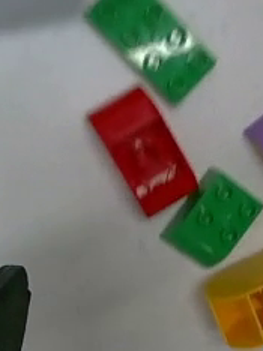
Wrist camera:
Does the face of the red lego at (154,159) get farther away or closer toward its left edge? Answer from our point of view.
Closer

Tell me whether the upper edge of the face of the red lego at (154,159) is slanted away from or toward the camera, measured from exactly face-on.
Toward

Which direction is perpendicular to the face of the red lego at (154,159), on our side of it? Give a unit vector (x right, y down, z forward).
[0.21, 0.22, -0.95]

